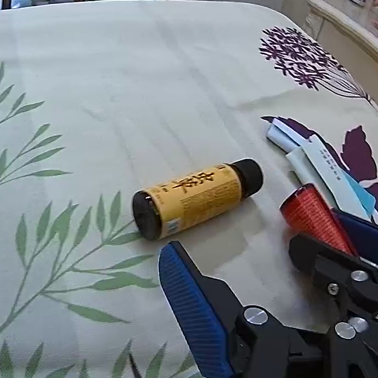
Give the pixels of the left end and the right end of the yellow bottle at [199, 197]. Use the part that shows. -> [135, 222] and [261, 171]
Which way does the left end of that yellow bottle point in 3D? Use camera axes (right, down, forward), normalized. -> x=-0.80, y=0.29, z=-0.53
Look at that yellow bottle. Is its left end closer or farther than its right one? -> closer
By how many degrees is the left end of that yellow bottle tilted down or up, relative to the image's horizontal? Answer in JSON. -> {"direction": "down", "degrees": 22}
